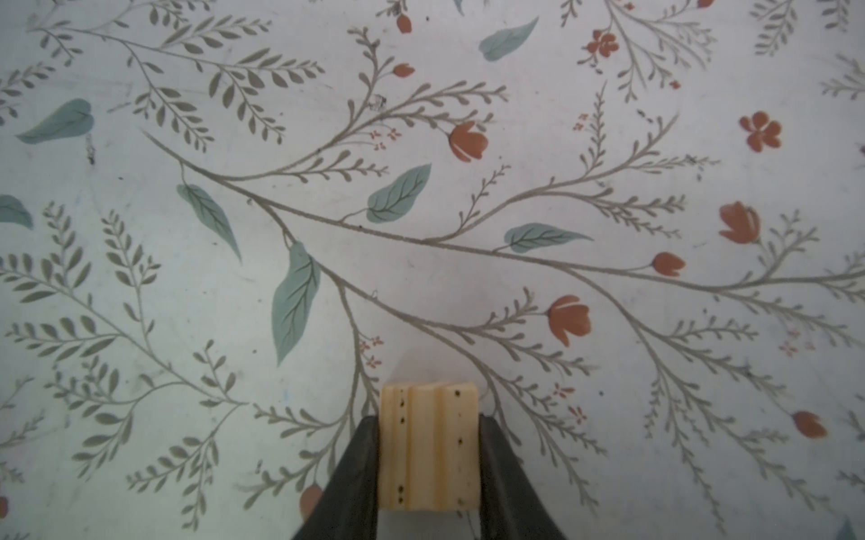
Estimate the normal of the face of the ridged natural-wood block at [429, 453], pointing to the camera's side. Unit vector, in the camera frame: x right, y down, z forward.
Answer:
x=0.00, y=-0.24, z=-0.97
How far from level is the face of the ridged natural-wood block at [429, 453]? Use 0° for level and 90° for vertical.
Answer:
2 degrees
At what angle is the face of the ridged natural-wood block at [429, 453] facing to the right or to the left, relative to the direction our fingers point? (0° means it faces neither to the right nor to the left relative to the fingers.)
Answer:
1 degree left
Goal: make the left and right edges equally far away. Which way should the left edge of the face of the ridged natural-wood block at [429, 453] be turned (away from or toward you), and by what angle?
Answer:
Turn it 1 degree toward me
